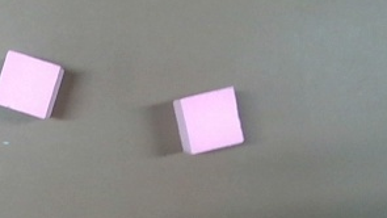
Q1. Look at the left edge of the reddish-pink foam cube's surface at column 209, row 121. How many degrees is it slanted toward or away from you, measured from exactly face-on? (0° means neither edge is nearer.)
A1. 13° toward.

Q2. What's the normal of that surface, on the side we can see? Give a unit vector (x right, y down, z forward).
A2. x=0.20, y=-0.01, z=-0.98

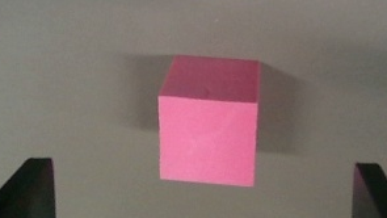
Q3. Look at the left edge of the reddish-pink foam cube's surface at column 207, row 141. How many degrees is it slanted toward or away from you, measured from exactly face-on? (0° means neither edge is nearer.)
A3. 8° away.

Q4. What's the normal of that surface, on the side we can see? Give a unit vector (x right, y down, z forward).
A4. x=-0.14, y=0.49, z=-0.86

